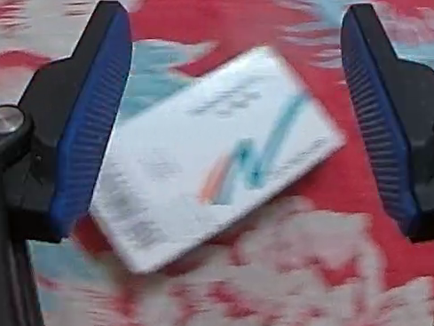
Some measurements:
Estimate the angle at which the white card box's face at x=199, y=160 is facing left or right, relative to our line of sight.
Right by 9 degrees
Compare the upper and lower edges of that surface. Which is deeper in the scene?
The upper edge
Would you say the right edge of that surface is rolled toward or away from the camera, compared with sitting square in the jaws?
Away from the camera
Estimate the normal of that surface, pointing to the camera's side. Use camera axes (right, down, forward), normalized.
x=0.19, y=-0.20, z=-0.96
